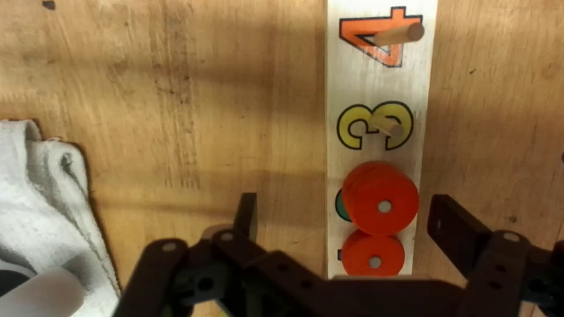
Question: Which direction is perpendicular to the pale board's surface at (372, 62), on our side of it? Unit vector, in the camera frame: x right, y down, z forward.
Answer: [-0.01, 0.27, -0.96]

